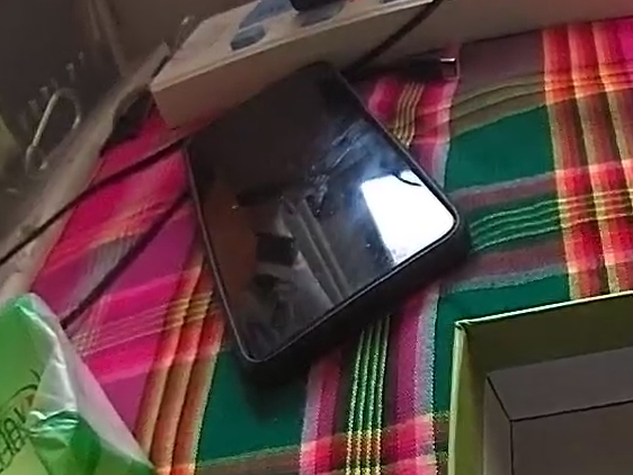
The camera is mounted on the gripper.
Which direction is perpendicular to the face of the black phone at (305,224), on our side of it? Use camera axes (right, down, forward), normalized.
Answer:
[-0.43, -0.70, -0.57]
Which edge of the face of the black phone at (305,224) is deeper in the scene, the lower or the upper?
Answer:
upper
